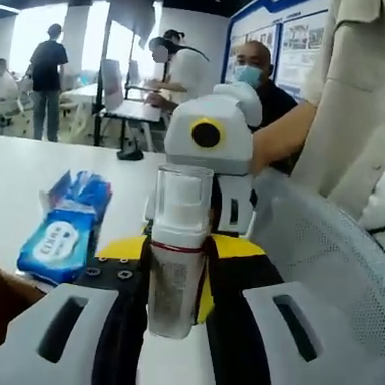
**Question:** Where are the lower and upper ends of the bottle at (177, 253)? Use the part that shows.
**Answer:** (168, 337) and (185, 166)

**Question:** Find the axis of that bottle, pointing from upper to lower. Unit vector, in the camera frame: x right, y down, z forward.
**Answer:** [-0.09, 0.96, 0.27]

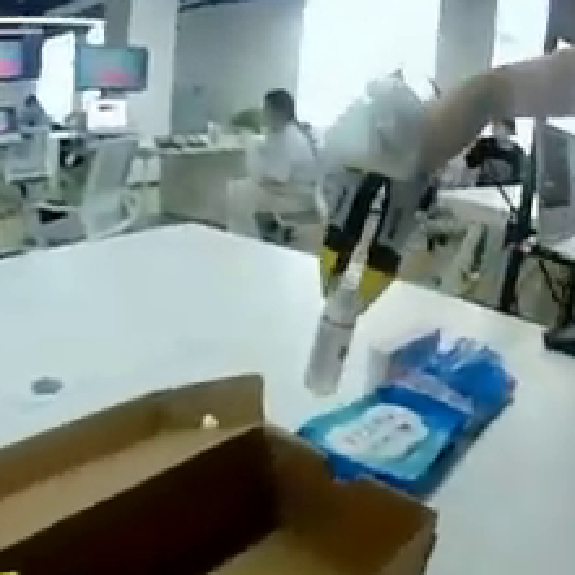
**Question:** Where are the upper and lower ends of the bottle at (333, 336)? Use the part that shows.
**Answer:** (349, 278) and (317, 394)

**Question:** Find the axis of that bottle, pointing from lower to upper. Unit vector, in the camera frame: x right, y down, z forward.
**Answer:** [0.21, -0.90, -0.39]

